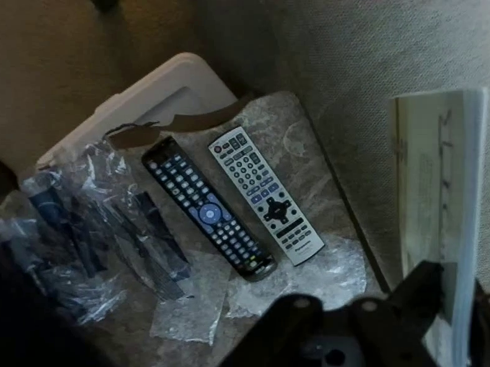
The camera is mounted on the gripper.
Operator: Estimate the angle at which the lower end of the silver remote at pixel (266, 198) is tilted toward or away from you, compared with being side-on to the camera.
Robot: 3° away from me
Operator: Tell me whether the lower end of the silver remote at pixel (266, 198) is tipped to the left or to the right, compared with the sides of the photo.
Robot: To the right
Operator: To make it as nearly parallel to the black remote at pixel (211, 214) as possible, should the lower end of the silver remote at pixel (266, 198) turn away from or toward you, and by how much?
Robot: Turn it 6° away from me
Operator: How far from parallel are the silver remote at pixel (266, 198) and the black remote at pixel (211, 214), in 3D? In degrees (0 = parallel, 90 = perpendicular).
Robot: 6°
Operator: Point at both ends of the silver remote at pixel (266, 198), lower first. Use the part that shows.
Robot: (308, 258) and (222, 135)
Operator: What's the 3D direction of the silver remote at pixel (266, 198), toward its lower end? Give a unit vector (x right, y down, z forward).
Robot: [0.56, 0.83, -0.01]
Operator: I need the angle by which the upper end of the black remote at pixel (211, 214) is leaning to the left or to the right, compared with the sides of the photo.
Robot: 40° to the left
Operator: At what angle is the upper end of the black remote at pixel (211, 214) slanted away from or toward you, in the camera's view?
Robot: 6° toward me
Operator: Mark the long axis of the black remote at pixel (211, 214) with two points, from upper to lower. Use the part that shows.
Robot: (154, 145) and (263, 277)
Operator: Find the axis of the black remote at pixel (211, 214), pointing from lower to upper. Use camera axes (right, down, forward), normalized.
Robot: [-0.60, -0.80, -0.10]
